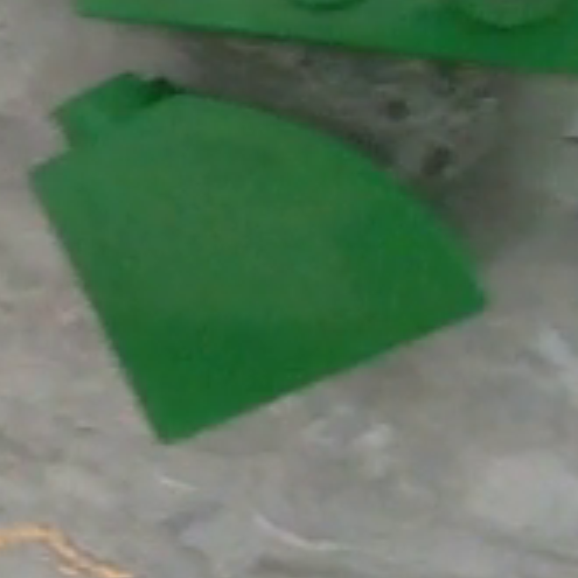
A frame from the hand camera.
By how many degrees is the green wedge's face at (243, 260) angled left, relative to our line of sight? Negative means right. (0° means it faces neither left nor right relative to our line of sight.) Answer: 7
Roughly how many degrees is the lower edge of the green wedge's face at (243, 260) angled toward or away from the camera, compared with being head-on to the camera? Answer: 6 degrees away
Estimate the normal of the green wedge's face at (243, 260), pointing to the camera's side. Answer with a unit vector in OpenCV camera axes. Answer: x=-0.10, y=0.12, z=-0.99
